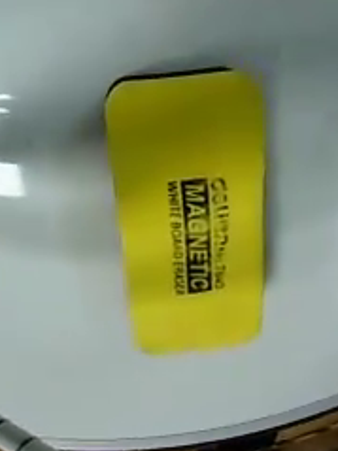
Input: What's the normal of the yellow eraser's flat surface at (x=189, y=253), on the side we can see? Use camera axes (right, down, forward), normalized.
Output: [0.08, 0.44, -0.89]
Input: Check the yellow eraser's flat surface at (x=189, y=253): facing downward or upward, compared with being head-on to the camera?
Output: downward
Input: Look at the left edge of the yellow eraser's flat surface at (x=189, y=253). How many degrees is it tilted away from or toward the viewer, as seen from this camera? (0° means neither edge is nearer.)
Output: 8° toward the viewer
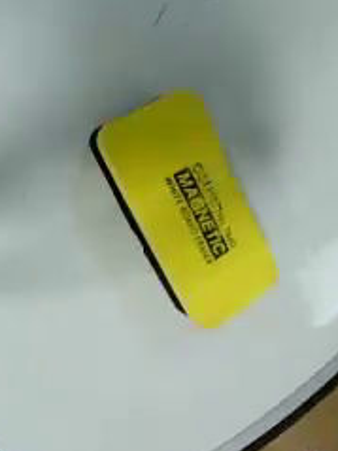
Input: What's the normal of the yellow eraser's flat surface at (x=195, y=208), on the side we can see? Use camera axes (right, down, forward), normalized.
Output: [0.39, 0.12, -0.91]
